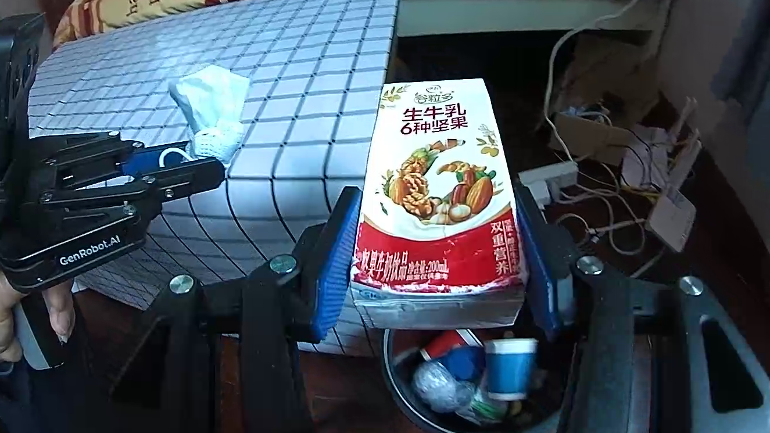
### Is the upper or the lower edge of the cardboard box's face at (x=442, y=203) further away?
Upper

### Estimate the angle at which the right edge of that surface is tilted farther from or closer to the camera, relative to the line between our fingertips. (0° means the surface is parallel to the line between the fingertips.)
2 deg closer

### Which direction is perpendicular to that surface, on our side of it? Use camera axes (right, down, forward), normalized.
x=-0.14, y=-0.54, z=-0.83

